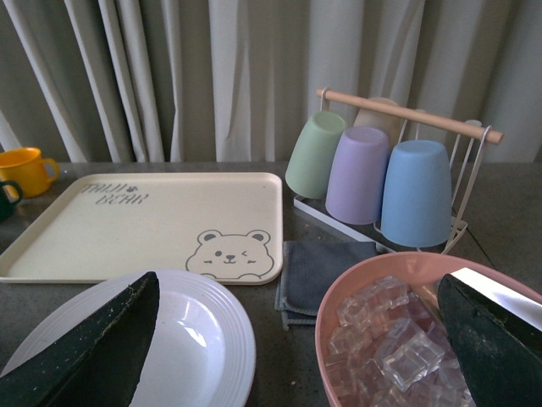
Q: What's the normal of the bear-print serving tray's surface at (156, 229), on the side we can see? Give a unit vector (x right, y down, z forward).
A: (-0.02, -0.84, -0.54)
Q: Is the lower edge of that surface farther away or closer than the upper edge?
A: closer
